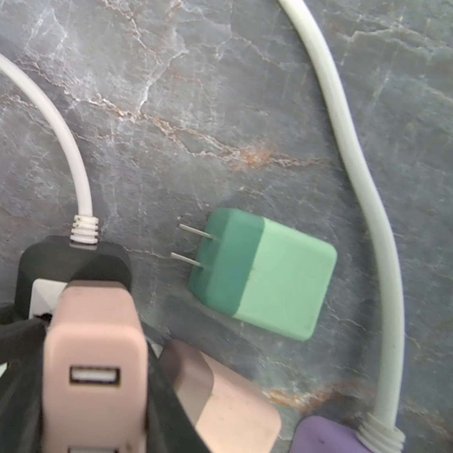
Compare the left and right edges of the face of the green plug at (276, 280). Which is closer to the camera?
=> left
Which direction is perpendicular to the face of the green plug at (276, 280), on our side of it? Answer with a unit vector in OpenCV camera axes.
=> (0.40, 0.05, -0.91)
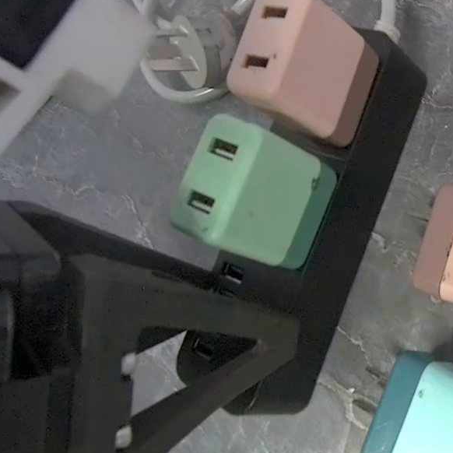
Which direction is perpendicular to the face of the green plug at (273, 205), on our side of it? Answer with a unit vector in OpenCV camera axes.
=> (0.47, 0.28, -0.84)
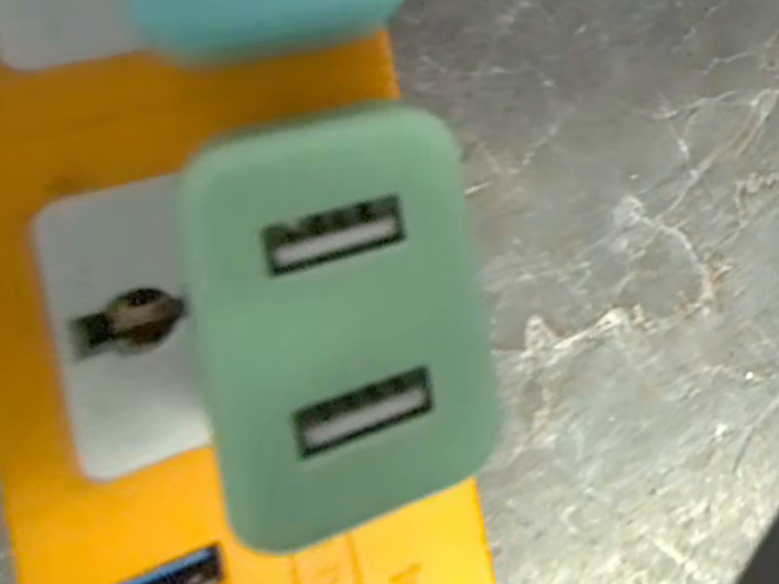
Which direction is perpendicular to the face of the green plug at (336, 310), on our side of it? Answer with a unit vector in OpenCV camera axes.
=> (0.12, 0.16, -0.98)
